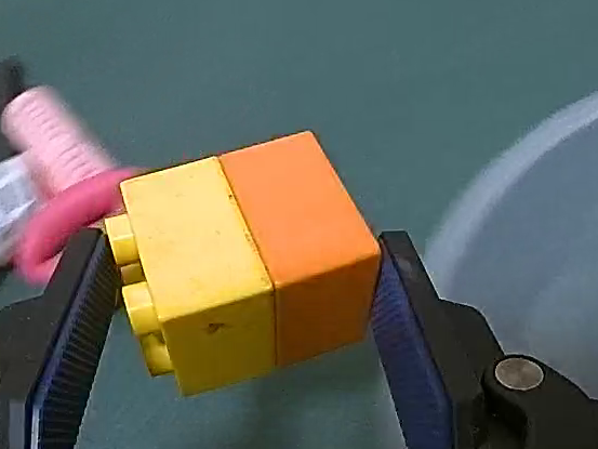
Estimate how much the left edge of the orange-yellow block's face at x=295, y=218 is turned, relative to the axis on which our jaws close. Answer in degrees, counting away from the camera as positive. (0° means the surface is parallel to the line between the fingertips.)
5
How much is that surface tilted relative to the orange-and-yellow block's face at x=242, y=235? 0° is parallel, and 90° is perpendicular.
1°
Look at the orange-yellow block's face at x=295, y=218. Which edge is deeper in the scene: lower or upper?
Upper
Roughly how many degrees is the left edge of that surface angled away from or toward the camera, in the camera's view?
Away by 1°
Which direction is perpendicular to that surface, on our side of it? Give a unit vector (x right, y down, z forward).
x=-0.01, y=-0.52, z=-0.85
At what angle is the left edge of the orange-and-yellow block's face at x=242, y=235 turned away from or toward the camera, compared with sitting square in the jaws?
Away by 5°
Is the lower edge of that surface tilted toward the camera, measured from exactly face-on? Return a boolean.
True
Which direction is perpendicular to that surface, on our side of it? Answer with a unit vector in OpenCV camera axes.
x=-0.01, y=-0.51, z=-0.86
